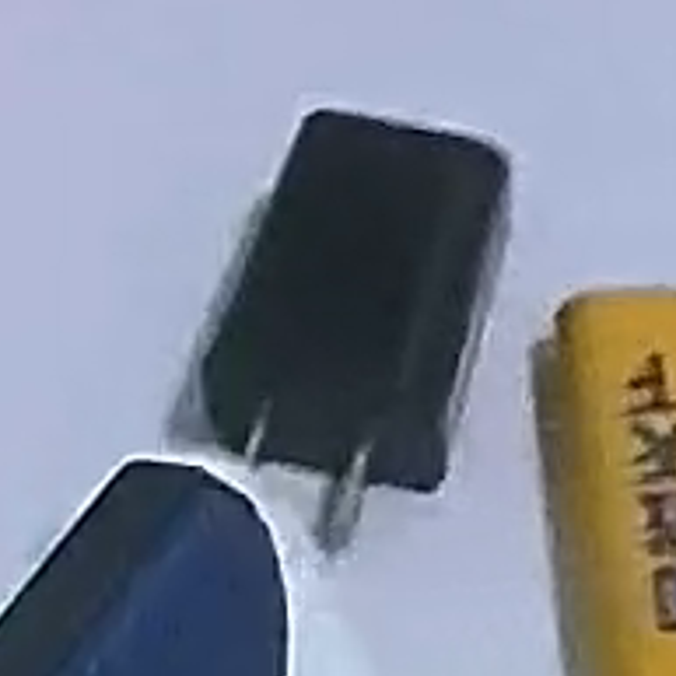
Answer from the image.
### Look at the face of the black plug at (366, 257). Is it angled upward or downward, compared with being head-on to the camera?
Upward.

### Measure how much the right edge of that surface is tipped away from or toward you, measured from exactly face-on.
Toward me by 5 degrees.

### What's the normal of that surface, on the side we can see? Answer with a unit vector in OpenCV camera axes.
[-0.08, -0.62, -0.78]

